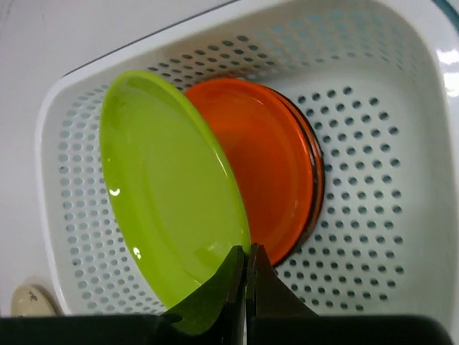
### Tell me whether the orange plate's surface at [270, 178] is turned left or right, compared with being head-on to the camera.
Left.

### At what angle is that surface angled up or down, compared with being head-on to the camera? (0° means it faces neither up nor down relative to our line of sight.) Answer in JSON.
{"direction": "down", "degrees": 1}

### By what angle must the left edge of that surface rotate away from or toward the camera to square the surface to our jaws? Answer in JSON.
{"turn": "toward", "degrees": 32}

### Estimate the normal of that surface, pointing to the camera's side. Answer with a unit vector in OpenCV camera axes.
(-0.62, 0.01, -0.79)

